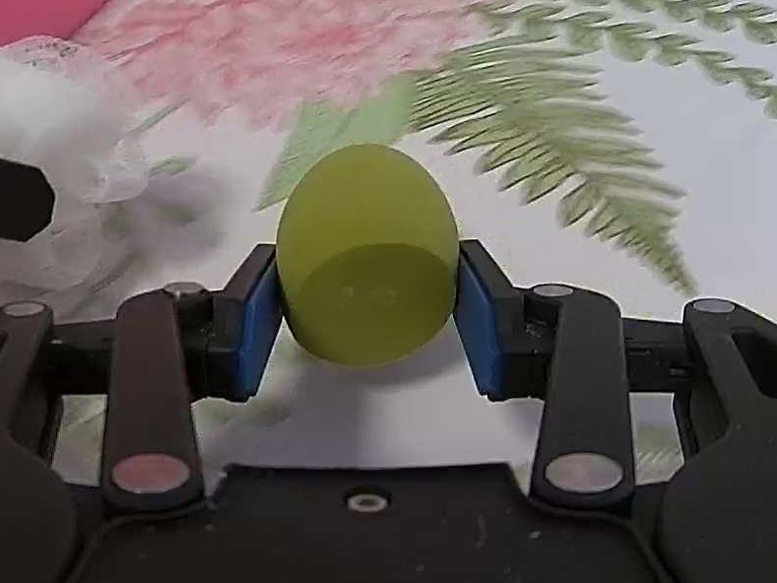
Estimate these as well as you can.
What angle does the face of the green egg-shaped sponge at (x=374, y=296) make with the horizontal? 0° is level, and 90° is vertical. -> 69 degrees
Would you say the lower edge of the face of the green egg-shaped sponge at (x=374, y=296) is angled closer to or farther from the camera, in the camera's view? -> farther
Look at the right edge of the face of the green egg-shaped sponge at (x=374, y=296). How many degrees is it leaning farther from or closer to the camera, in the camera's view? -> farther by 6 degrees
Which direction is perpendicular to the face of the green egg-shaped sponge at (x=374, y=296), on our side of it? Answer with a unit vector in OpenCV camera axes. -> x=0.11, y=0.50, z=-0.86
